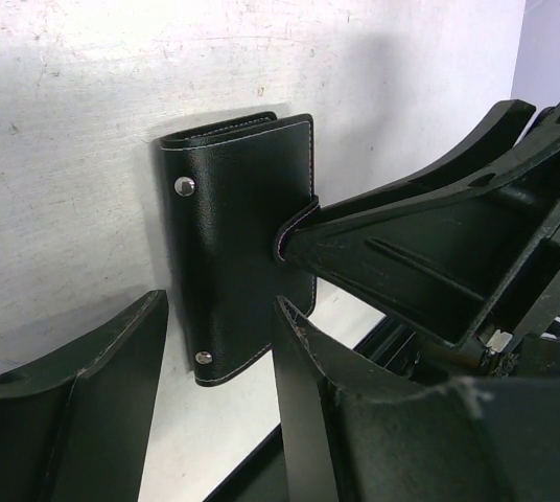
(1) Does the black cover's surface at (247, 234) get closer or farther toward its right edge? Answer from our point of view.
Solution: farther
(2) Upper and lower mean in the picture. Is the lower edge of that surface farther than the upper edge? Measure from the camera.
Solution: yes
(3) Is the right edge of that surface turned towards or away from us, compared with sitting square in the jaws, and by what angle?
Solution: 44° away from us
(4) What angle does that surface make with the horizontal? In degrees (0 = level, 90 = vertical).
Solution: 3°
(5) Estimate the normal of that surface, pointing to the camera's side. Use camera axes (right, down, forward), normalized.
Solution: (0.77, 0.22, -0.60)
